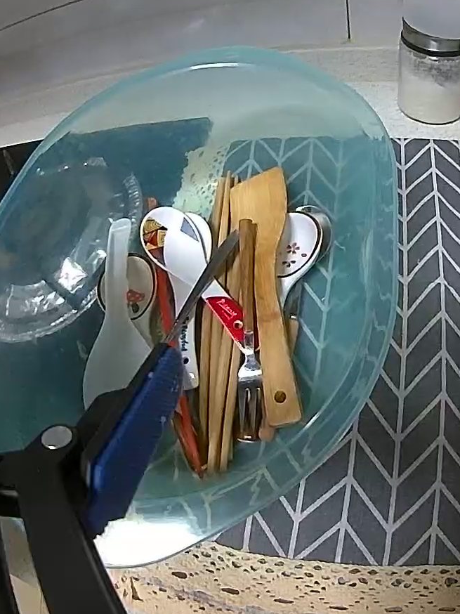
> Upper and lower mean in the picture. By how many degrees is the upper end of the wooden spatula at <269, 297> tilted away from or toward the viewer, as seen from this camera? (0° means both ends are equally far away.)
30 degrees away
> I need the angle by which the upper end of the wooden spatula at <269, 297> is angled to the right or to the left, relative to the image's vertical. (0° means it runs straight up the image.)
5 degrees left
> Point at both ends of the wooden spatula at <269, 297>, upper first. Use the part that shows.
<259, 168> and <283, 426>
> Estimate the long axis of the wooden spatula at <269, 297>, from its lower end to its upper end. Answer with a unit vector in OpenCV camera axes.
x=-0.03, y=-0.90, z=0.44
